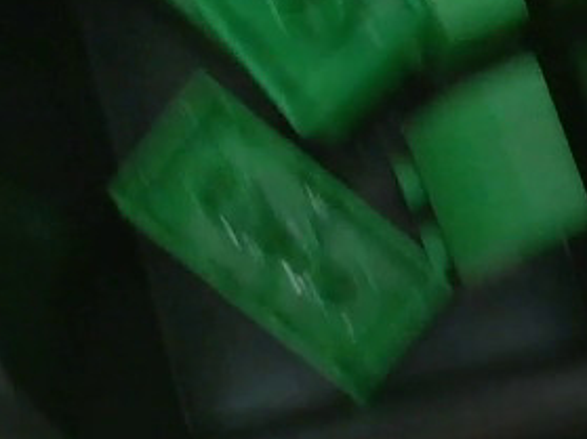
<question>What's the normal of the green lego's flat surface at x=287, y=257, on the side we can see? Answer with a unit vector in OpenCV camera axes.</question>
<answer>x=-0.10, y=-0.23, z=-0.97</answer>
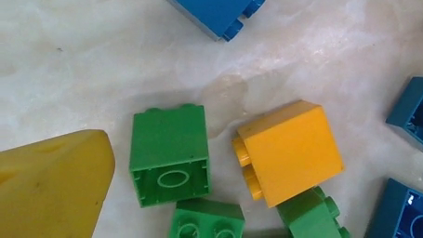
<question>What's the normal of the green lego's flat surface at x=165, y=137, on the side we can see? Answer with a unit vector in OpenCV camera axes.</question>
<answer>x=-0.05, y=-0.64, z=-0.77</answer>
